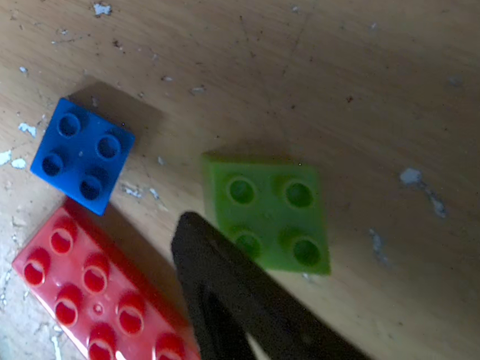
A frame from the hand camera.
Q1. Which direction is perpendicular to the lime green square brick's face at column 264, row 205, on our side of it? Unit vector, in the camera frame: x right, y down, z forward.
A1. (0.25, 0.11, -0.96)

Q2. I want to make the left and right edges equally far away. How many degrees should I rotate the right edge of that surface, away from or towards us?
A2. Turn it 17° towards us

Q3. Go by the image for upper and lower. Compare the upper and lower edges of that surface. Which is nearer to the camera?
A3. The upper edge

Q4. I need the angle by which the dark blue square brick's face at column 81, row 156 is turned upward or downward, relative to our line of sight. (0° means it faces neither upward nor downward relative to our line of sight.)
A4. 6° downward

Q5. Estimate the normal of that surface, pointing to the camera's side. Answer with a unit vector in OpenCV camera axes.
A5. (0.28, 0.13, -0.95)

